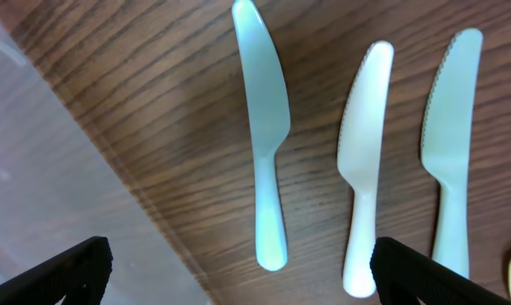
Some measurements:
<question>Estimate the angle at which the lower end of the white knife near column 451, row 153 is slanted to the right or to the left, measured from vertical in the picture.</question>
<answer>1 degree to the right.</answer>
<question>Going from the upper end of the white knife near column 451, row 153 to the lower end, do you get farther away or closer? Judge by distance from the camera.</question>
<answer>Farther away.</answer>
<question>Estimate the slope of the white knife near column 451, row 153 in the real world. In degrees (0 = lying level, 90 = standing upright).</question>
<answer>1 degree.</answer>
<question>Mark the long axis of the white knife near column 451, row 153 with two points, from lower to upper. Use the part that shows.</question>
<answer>column 452, row 274 and column 450, row 32</answer>
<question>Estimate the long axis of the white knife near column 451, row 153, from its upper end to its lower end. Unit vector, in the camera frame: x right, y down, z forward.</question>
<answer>(0.27, 0.88, 0.39)</answer>
